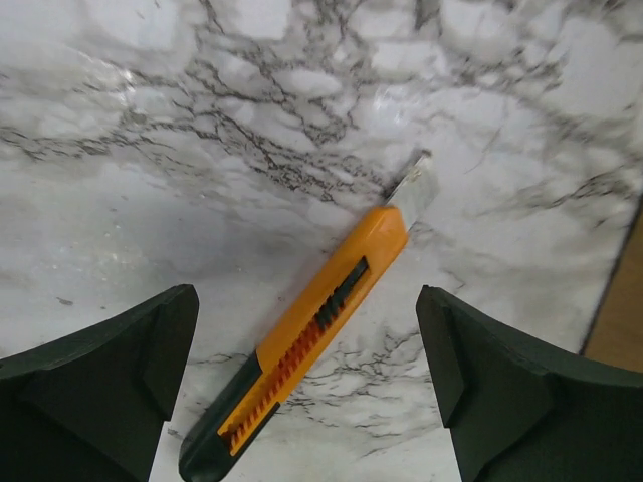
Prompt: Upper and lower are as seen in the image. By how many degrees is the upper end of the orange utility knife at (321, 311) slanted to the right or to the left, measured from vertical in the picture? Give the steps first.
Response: Ends: upper (440, 160); lower (185, 480)
Result: 38° right

